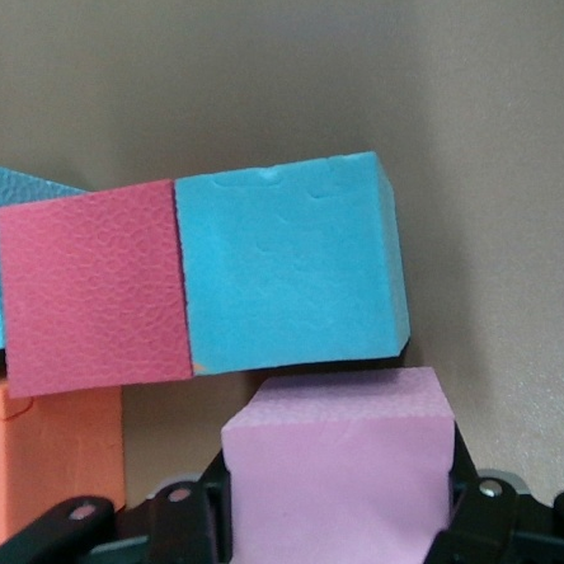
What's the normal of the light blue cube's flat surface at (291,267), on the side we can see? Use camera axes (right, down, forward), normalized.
(-0.31, 0.00, -0.95)

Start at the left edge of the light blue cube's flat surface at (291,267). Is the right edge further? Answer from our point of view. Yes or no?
No.

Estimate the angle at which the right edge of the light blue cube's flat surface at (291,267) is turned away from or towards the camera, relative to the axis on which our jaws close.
7 degrees towards.

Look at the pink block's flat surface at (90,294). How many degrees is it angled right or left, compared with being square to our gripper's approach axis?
8 degrees left.

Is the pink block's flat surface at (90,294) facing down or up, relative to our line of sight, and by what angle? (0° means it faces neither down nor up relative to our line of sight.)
0 degrees.

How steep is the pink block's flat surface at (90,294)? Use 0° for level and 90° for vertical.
1 degree.

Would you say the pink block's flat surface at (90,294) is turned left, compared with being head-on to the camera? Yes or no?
Yes.

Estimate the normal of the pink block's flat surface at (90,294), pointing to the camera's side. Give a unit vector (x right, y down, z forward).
(-0.32, -0.01, -0.95)

